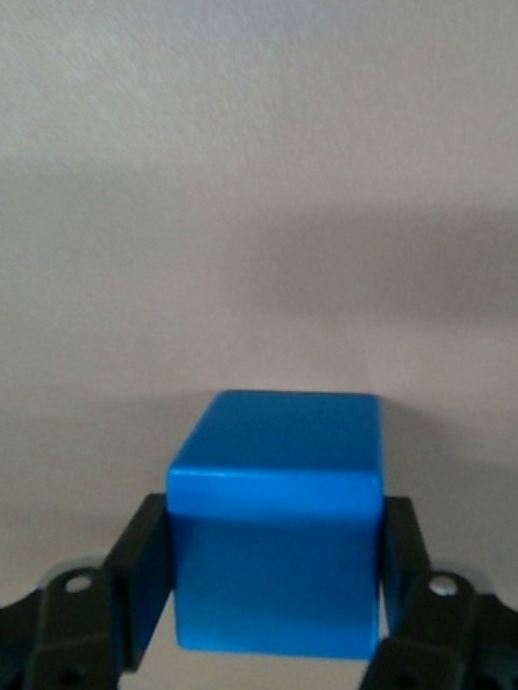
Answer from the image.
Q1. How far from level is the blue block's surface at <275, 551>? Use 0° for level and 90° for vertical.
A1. 3 deg

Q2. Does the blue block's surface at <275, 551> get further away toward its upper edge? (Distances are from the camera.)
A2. nope

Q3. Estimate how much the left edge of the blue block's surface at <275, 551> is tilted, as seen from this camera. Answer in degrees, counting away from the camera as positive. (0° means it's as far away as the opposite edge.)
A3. 8

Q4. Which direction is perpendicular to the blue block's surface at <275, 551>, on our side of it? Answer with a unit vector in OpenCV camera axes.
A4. [-0.16, 0.24, -0.96]

